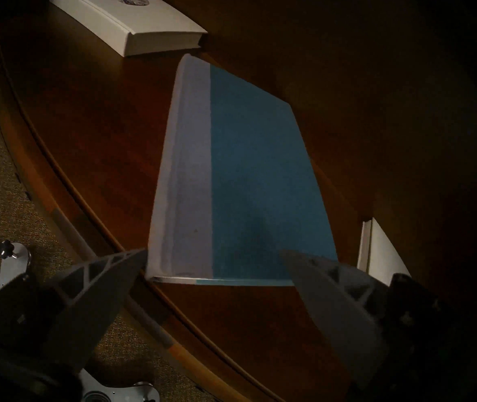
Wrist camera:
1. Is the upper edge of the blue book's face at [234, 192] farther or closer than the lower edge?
Farther
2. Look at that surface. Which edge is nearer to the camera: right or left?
Left
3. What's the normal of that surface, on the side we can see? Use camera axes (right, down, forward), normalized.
[0.52, -0.44, -0.73]
